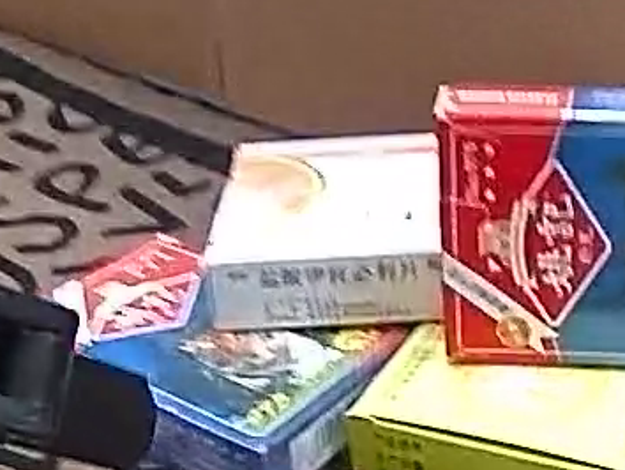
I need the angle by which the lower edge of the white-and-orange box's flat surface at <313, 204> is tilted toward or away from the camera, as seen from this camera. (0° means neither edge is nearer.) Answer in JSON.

{"direction": "toward", "degrees": 63}

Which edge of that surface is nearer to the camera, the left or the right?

the right edge

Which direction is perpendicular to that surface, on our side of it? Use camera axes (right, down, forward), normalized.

(-0.14, -0.87, -0.48)

